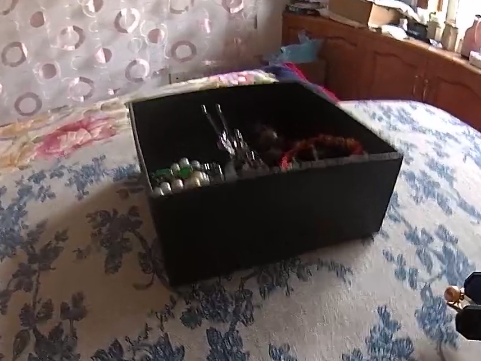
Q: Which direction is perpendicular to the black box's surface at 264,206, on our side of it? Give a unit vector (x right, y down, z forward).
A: [0.33, 0.51, -0.79]
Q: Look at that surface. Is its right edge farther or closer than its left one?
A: farther
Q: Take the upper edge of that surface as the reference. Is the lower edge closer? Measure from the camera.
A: no
